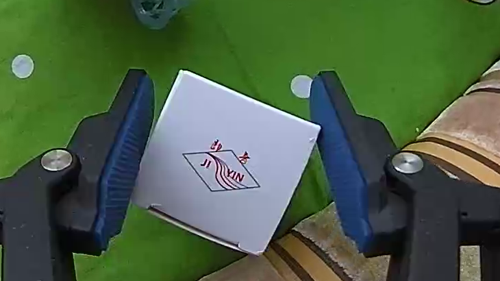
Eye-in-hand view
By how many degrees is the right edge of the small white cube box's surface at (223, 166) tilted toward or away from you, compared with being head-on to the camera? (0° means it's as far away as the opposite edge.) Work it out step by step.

Normal (right, down, forward): (0.08, -0.02, -1.00)
Result: away by 1°

